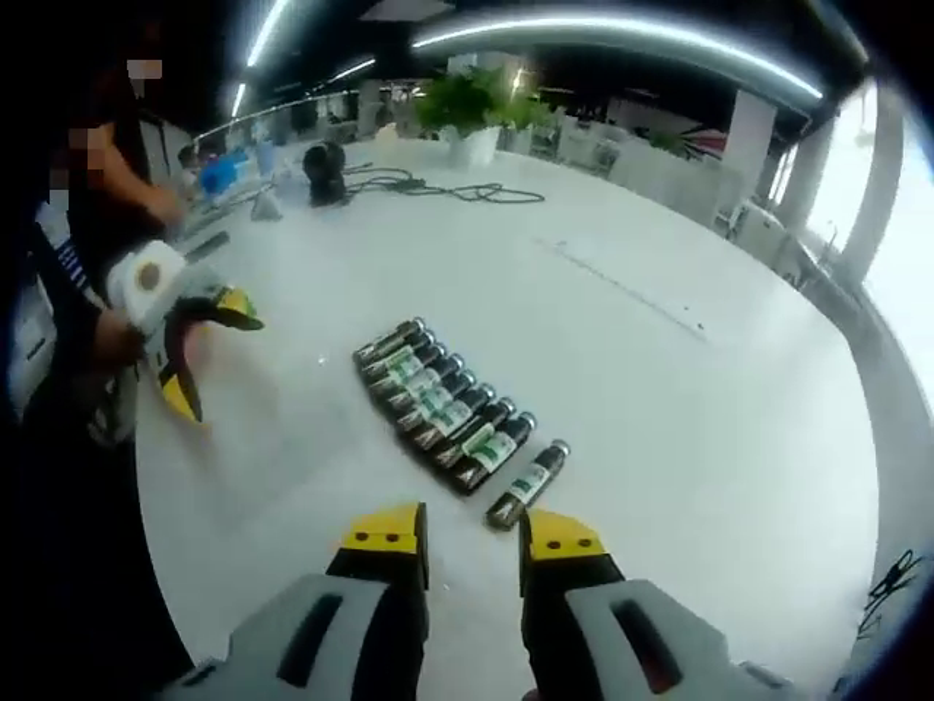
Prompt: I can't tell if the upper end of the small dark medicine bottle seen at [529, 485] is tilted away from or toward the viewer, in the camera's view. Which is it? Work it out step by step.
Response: Ends: upper [566, 444]; lower [491, 525]
Axis, lower to upper (right, down, forward): [0.72, -0.51, 0.48]
Result: away

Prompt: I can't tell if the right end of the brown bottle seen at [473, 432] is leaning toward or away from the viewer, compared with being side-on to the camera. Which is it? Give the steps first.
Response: Ends: right [511, 401]; left [434, 462]
Axis, left to right (right, down, forward): [0.74, -0.47, 0.48]
Result: away

